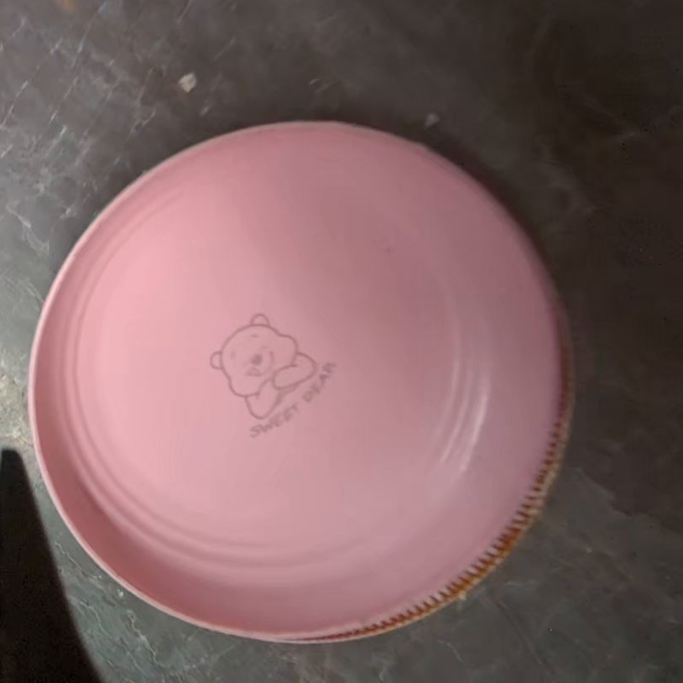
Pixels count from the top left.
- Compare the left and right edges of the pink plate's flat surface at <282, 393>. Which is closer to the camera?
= left
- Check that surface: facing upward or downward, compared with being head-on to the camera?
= down
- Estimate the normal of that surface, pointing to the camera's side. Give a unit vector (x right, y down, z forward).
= x=0.38, y=0.34, z=-0.86
